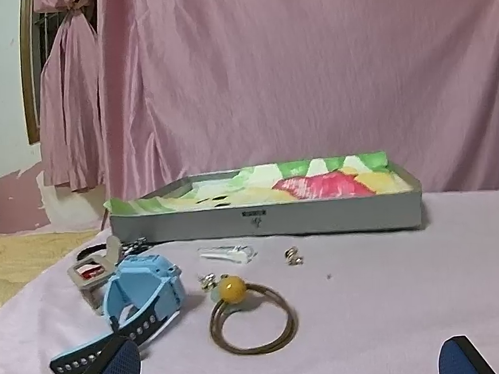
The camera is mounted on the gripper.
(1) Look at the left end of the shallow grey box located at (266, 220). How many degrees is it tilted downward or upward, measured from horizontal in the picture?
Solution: 4 deg down
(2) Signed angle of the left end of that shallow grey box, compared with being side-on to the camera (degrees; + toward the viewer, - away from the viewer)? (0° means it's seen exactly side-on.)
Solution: -16
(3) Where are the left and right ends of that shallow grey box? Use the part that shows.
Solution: (111, 233) and (422, 210)
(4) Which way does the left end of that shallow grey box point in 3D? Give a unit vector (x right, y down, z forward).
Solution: (-0.96, 0.09, 0.26)
